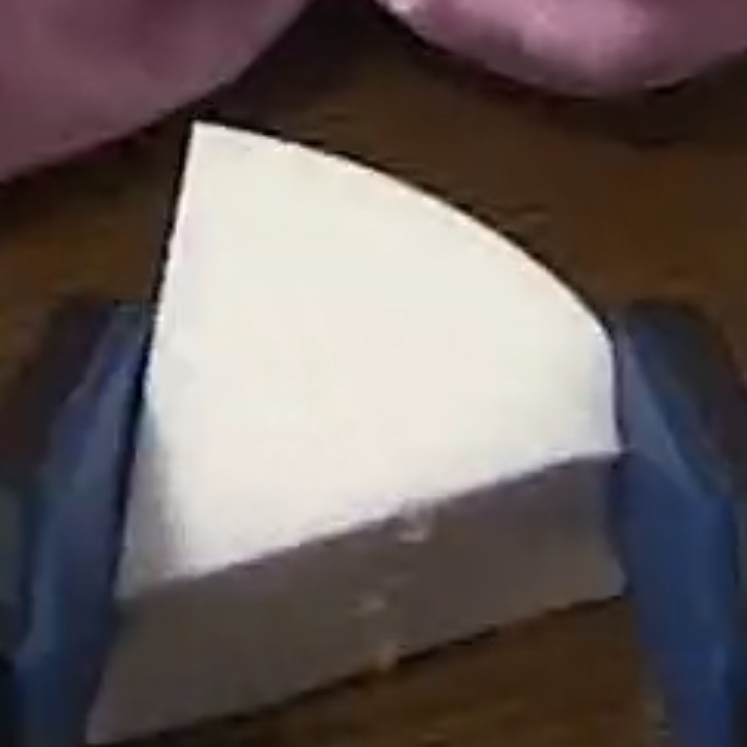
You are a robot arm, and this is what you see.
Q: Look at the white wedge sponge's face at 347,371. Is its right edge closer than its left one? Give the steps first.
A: Normal (right, down, forward): (0.12, -0.61, -0.78)
Result: no
